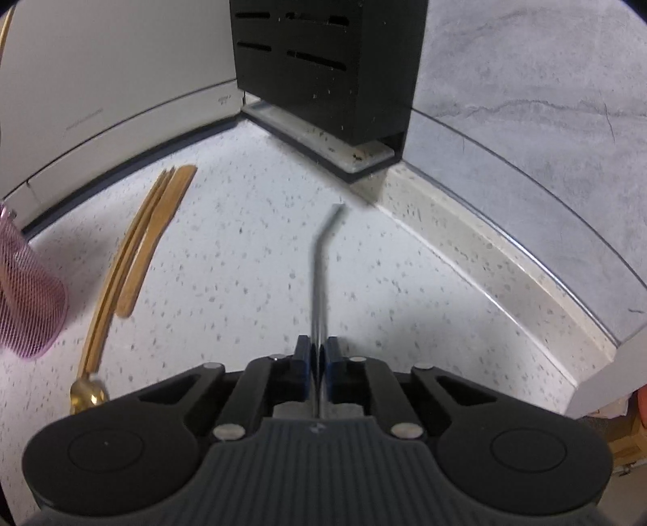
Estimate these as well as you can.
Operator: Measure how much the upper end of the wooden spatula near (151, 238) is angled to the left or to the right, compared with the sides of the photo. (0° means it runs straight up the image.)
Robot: 24 degrees to the right
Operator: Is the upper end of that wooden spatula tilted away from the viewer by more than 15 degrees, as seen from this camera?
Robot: yes
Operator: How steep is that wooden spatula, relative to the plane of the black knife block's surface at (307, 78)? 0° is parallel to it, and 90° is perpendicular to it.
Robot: 39 degrees
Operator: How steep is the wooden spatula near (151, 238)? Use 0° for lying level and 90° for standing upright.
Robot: 0 degrees
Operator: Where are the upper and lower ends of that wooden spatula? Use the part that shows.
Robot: (190, 163) and (121, 317)
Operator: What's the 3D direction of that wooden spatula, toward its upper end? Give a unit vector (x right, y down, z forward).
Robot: x=0.00, y=-0.78, z=0.62
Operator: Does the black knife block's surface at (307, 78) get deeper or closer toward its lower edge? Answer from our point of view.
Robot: deeper
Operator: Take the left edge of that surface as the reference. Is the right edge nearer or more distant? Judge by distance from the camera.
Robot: nearer
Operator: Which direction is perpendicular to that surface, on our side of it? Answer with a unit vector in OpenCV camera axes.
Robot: x=-0.78, y=0.48, z=-0.40
